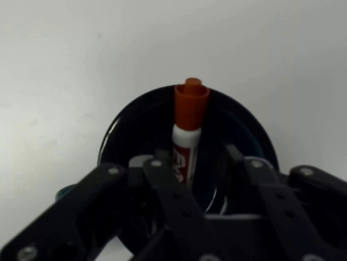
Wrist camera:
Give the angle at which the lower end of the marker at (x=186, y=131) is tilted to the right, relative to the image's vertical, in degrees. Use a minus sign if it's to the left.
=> -6
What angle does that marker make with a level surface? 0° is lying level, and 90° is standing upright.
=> 46 degrees.
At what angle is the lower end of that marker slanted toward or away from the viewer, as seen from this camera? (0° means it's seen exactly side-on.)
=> 35 degrees away.
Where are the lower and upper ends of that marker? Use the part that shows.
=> (x=181, y=184) and (x=192, y=77)
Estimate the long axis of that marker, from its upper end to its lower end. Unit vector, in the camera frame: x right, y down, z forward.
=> (-0.07, 0.83, 0.56)
